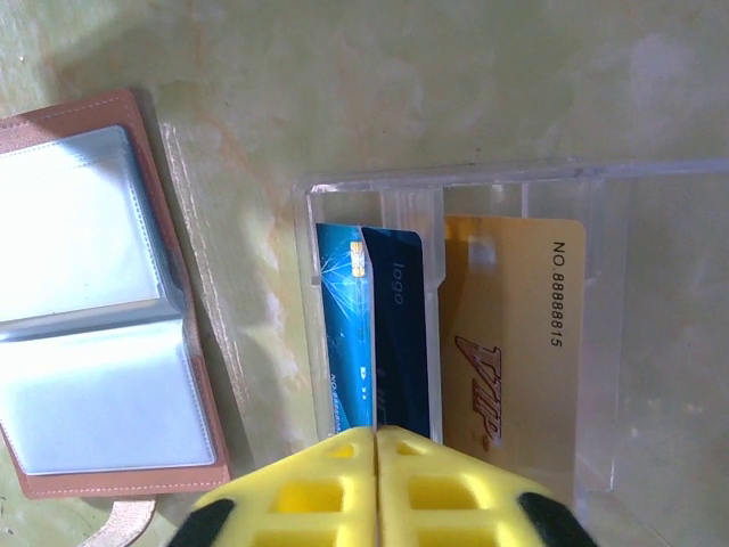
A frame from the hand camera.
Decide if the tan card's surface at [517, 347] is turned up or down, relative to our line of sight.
Down
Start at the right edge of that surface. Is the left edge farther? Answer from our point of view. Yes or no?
Yes
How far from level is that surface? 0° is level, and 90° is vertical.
42 degrees
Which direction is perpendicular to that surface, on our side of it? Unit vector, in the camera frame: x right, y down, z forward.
[-0.78, 0.20, -0.60]
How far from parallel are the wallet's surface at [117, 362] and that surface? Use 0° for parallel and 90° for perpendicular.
43 degrees
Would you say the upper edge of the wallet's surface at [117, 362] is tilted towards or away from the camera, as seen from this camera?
Towards
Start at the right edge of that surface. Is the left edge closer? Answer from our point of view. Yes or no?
No
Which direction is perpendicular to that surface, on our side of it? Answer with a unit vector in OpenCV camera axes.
[-0.15, 0.23, -0.96]
